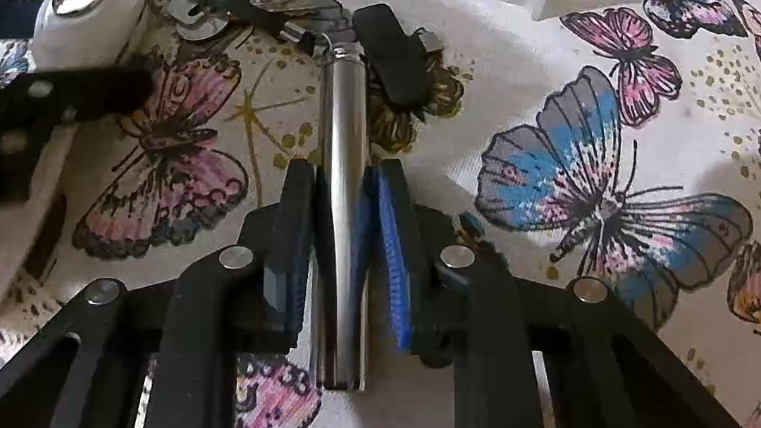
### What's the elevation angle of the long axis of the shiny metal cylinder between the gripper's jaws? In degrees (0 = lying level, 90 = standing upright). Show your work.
Ends: lower (x=336, y=390); upper (x=345, y=43)
Axis, upper to lower (right, down, forward): [0.01, 0.97, -0.26]
Up: [-0.01, -0.30, -0.95]
Result: 3 deg.

